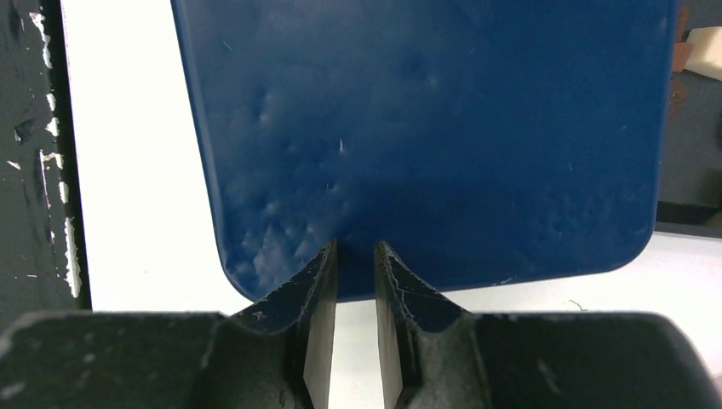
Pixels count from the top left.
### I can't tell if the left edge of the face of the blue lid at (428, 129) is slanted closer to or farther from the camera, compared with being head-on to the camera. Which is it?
closer

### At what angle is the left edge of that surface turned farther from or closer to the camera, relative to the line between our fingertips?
5 degrees closer

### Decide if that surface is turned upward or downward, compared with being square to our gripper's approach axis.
up

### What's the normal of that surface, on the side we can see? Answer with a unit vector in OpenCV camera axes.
[0.08, 0.21, -0.97]

